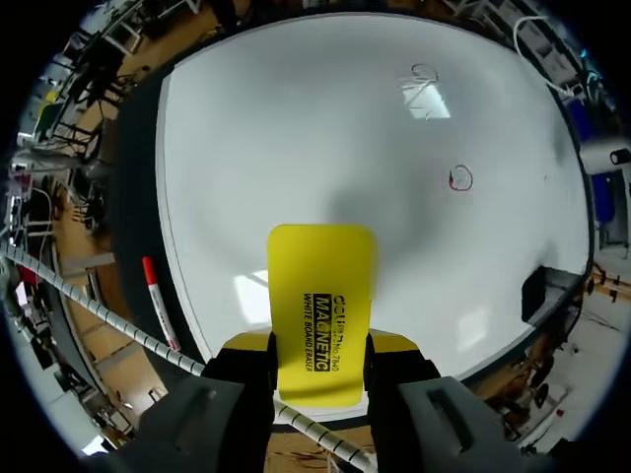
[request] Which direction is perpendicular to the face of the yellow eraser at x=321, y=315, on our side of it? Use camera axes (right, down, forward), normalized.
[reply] (-0.04, -0.02, -1.00)
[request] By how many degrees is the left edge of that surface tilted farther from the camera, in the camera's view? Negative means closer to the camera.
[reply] 1
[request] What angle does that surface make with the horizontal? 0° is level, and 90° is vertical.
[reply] 3 deg
